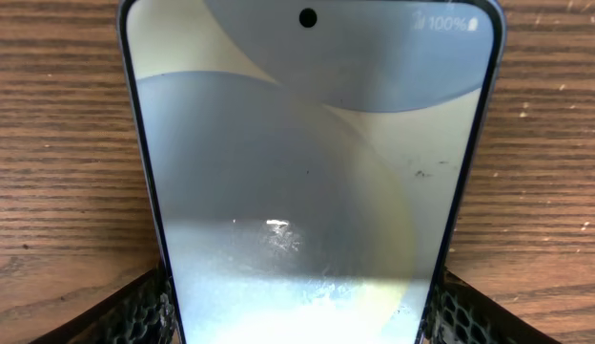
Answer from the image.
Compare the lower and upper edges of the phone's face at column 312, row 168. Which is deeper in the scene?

lower

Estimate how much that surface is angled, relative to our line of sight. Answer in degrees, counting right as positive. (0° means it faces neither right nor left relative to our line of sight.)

-1

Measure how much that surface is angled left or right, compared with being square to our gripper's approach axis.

left by 2 degrees

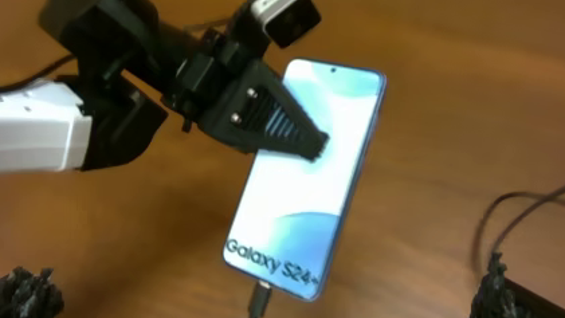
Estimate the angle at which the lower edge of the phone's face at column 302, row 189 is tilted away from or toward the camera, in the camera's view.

toward by 10 degrees

